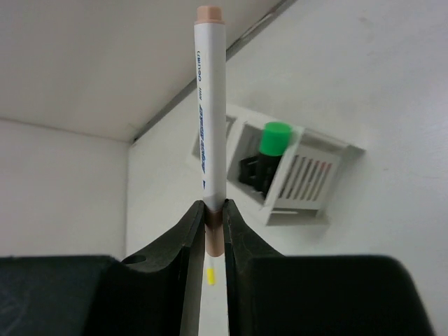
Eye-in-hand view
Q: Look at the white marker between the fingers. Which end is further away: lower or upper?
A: The lower end
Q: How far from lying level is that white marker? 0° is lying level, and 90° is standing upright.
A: 18 degrees
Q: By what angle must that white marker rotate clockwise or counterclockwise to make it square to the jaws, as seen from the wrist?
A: Turn it 1 degree clockwise
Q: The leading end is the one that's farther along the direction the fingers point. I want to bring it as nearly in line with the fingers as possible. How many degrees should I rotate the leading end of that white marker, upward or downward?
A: Turn it 55 degrees downward
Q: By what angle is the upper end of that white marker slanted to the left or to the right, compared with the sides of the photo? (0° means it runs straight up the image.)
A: 2 degrees to the left
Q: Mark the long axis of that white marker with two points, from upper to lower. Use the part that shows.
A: x=208, y=6 and x=217, y=256
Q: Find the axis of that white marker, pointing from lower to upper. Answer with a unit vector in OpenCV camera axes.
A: (-0.03, -0.97, -0.25)
